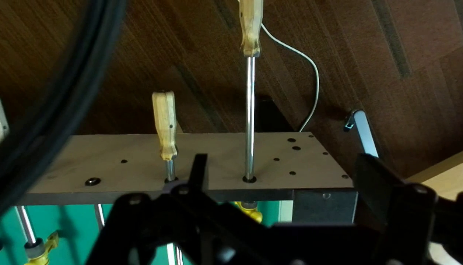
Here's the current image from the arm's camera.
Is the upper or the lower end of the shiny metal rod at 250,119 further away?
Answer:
Lower
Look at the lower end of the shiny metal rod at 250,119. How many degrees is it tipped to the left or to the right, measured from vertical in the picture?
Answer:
1° left
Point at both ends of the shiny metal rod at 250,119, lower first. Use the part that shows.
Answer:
249,180 and 250,57
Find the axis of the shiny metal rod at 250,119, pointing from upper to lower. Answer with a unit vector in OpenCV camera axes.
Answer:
(0.02, 0.93, 0.38)
